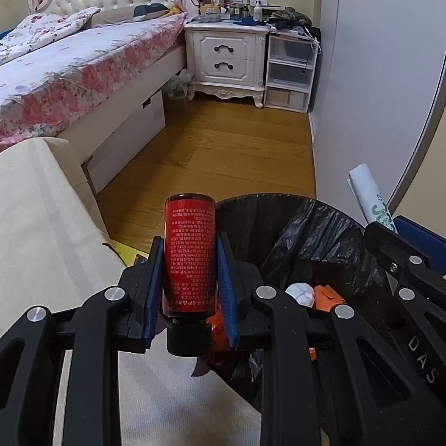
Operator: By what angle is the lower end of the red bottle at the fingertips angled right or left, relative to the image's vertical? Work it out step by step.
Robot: Ends: lower 187,356; upper 192,193
Result: left by 2°
